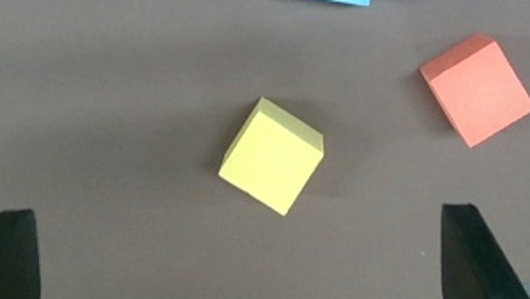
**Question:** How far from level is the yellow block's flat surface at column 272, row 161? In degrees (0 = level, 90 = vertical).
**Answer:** 1 degree

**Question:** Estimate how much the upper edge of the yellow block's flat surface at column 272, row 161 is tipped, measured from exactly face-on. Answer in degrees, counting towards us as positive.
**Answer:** 17

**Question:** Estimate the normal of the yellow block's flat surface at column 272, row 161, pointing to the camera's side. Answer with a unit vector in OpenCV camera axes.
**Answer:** (-0.07, 0.28, -0.96)

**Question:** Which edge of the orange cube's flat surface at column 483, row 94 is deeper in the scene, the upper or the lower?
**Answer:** Lower

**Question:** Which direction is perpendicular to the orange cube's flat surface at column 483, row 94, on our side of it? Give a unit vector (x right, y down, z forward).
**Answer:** (-0.18, 0.30, -0.94)

